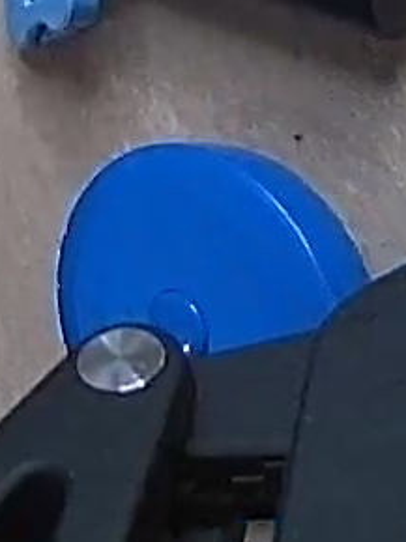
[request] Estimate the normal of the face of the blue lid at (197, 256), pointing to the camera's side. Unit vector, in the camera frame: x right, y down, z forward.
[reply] (-0.58, 0.08, -0.81)
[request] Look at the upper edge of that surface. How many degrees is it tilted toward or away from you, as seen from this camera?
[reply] 5 deg toward me.
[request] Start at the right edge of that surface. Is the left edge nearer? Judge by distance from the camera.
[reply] No.
